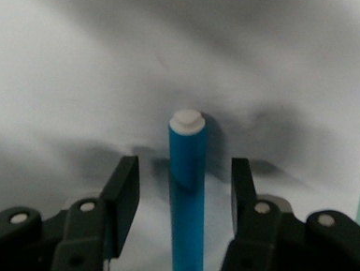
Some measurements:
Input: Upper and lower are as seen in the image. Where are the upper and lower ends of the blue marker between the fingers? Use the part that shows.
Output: <187, 110> and <186, 270>
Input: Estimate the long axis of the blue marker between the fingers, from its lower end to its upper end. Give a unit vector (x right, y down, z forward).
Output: [-0.01, -0.86, -0.51]
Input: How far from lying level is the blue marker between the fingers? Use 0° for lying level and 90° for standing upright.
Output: 0 degrees
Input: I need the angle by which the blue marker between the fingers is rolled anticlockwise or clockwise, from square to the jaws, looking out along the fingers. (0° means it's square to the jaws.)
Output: Clockwise by 2 degrees
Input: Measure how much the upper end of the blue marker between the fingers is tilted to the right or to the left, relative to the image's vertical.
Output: 0 degrees
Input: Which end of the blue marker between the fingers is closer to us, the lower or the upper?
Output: Upper
